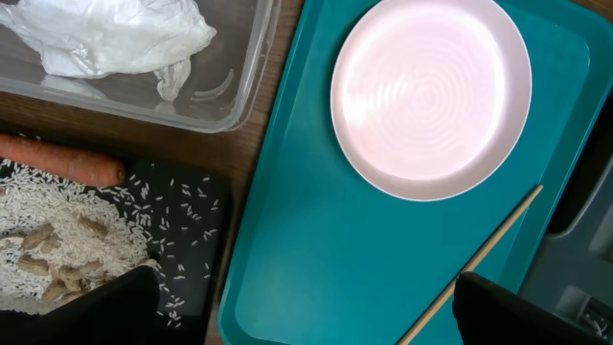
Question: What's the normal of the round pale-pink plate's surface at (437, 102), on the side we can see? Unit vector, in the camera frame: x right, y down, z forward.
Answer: [0.13, 0.21, -0.97]

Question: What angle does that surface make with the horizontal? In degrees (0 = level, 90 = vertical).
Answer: 1°

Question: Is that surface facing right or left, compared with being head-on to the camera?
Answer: Right

